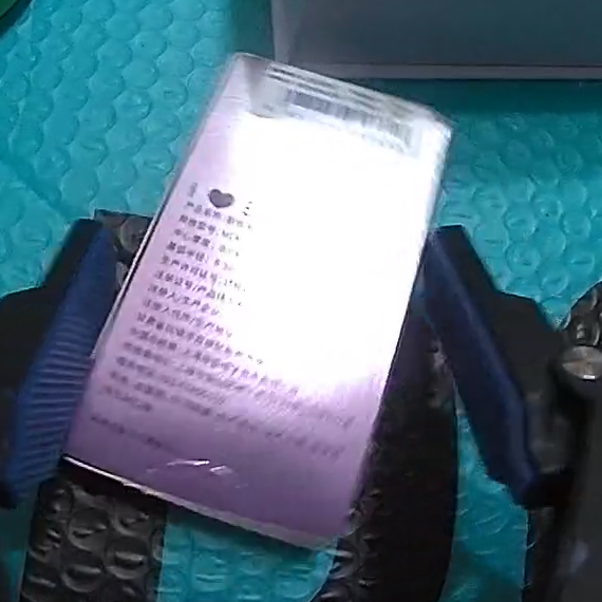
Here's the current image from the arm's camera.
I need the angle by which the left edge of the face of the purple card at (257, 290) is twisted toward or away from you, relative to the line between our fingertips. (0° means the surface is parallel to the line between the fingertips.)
Toward me by 3°.
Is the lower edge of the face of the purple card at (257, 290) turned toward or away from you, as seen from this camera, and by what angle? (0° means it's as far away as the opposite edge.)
Toward me by 12°.
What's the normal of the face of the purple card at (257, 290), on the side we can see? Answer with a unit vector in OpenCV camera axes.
(0.13, -0.20, -0.97)
